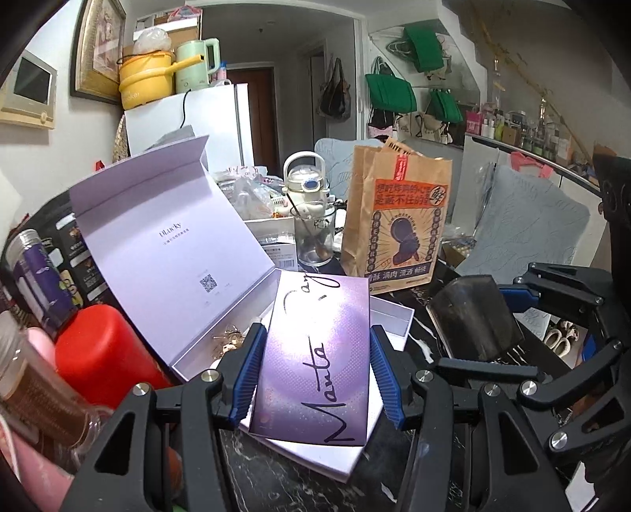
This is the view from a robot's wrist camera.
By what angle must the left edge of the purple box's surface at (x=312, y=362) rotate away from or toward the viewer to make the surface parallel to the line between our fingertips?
turn it 1 deg away from the viewer

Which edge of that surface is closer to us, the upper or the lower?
lower

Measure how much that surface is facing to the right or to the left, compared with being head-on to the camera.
2 deg right

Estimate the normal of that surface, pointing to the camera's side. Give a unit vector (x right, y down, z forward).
(0.04, -0.65, -0.76)

